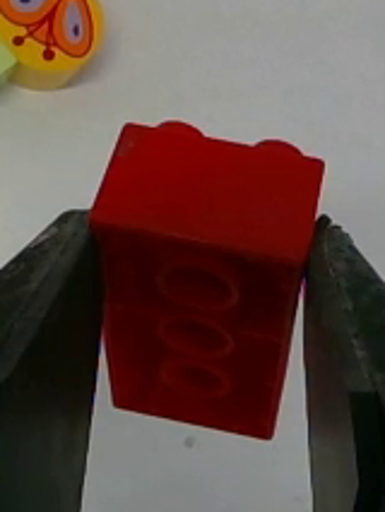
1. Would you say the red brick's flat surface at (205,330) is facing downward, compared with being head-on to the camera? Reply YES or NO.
YES
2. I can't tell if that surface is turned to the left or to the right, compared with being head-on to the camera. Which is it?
left
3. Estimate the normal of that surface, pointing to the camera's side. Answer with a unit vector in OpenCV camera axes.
[-0.20, 0.82, -0.54]
